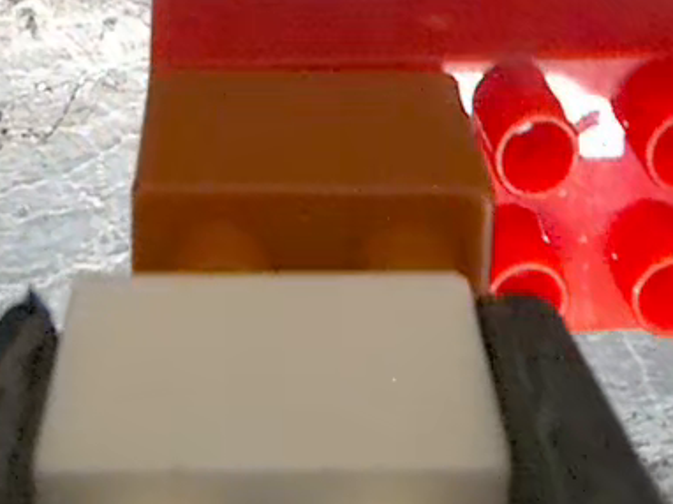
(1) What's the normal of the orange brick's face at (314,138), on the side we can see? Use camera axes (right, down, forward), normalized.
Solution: [0.02, -0.82, -0.57]
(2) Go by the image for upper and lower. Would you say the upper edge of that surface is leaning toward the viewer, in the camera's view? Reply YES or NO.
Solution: NO
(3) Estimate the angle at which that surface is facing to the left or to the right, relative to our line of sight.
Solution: 2 degrees right
